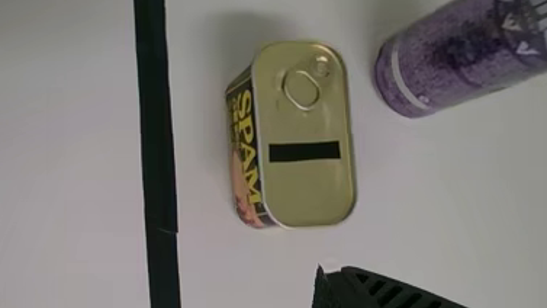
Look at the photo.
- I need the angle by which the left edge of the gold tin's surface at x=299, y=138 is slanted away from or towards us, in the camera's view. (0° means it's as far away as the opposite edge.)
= Towards by 25°
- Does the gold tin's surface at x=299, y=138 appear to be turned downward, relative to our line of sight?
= Nope
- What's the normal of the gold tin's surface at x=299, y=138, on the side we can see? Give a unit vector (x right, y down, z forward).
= x=0.37, y=-0.18, z=-0.91
